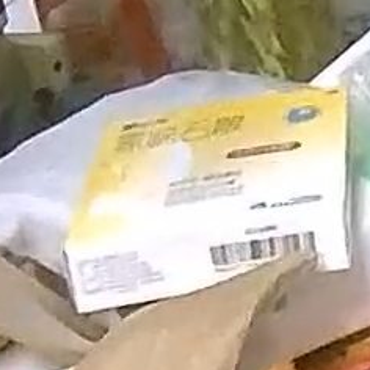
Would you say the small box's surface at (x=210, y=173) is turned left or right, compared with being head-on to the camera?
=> left
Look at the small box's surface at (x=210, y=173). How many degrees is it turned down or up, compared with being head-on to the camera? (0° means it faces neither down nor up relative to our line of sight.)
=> up by 61 deg
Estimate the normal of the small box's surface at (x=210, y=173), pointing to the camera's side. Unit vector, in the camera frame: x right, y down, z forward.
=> x=-0.19, y=-0.85, z=-0.48
